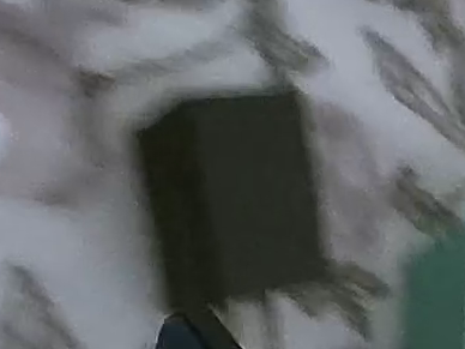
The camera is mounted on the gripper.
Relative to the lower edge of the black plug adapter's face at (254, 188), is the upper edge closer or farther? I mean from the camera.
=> farther
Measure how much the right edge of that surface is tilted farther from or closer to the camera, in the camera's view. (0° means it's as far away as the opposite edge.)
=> farther from the camera by 35 degrees
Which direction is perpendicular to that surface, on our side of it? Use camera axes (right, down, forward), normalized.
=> [0.54, -0.20, -0.82]
